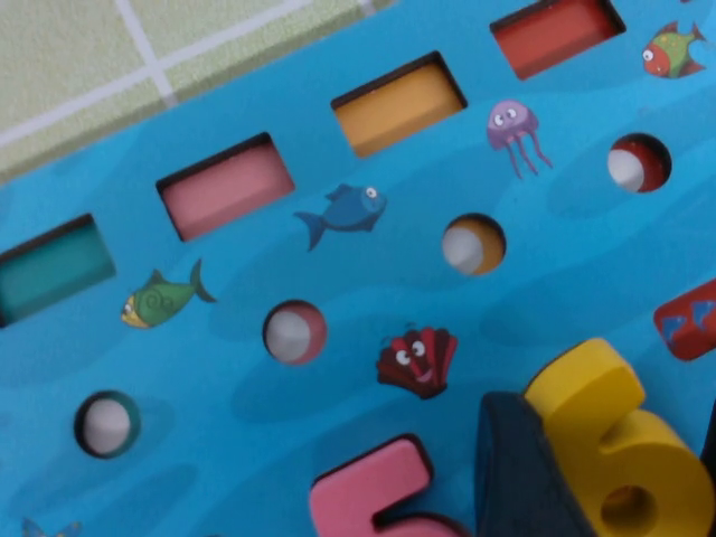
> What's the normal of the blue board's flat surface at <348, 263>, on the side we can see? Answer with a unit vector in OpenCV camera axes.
(0.00, -0.22, -0.98)
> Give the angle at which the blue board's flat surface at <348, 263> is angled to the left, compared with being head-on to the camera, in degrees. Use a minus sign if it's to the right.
1
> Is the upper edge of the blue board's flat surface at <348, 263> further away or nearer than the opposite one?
Further away.
